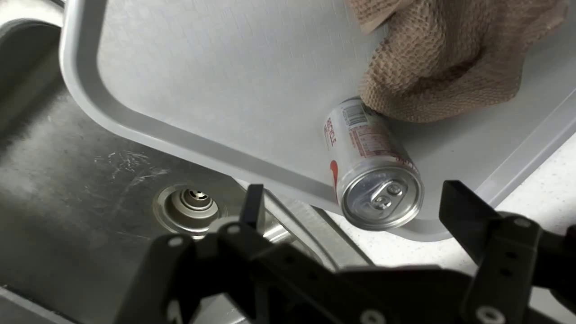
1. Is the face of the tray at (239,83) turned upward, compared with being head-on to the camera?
No.
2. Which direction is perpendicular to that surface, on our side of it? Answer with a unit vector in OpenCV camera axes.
[0.01, 0.54, -0.84]
